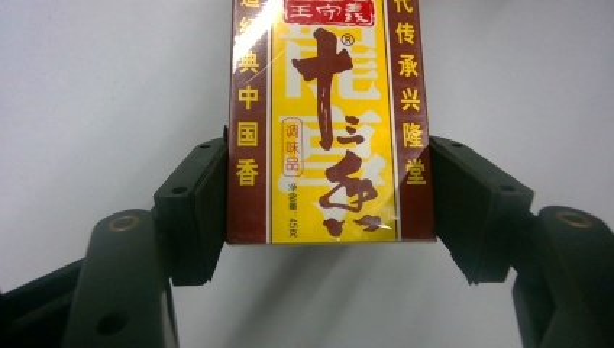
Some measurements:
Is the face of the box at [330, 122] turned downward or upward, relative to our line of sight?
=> up
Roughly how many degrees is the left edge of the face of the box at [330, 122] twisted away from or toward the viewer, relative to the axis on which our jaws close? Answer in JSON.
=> {"direction": "toward", "degrees": 3}
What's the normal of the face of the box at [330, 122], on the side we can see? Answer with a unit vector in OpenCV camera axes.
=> (0.05, -0.15, -0.99)
